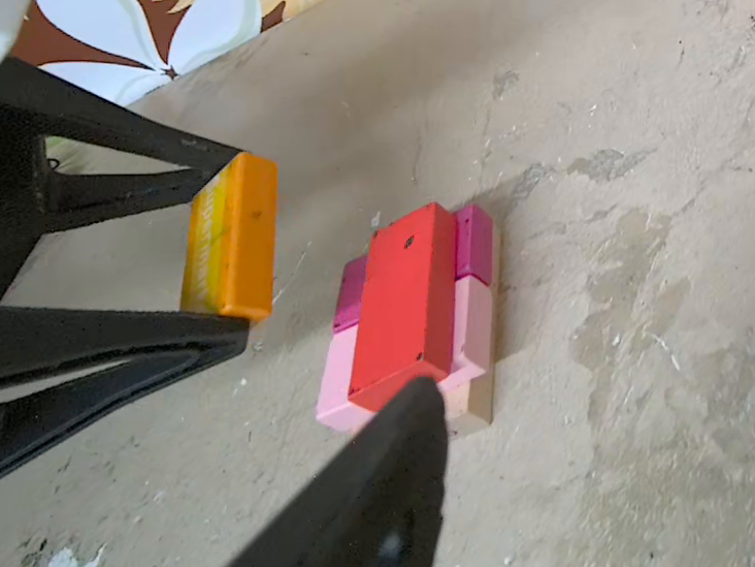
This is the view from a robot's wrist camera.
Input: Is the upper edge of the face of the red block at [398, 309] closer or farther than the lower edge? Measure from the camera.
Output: farther
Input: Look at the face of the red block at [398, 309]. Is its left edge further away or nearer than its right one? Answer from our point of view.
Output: further away
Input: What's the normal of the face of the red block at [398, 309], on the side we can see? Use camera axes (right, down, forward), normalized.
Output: x=-0.67, y=-0.44, z=-0.60
